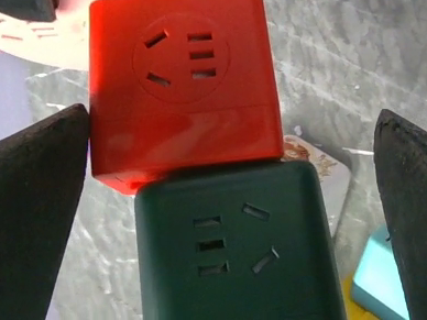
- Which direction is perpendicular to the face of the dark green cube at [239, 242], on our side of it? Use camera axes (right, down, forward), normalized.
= x=-0.06, y=-0.08, z=-1.00
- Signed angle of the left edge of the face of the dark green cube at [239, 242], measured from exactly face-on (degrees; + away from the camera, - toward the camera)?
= 0
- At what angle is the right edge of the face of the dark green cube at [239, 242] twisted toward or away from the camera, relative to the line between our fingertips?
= away by 1 deg
